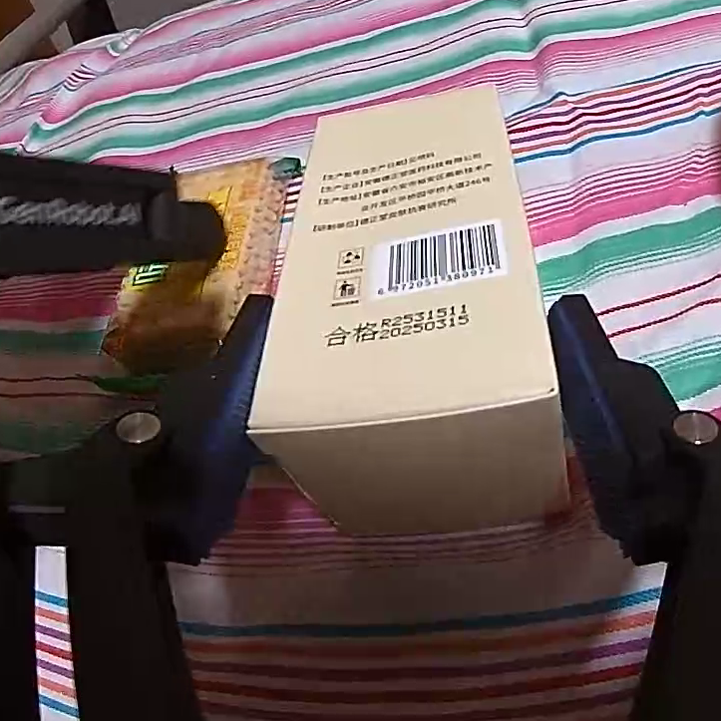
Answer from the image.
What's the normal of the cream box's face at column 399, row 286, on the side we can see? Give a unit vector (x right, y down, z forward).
[-0.28, -0.59, -0.76]
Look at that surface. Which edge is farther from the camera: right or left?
left
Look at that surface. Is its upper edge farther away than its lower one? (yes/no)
yes
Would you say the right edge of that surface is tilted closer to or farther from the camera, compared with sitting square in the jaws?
closer
